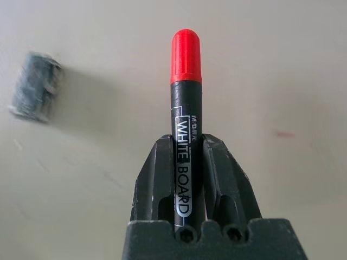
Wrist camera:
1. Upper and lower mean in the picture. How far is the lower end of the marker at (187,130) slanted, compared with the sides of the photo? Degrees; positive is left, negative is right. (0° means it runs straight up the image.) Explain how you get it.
Ends: lower (191,232); upper (183,29)
Result: -2
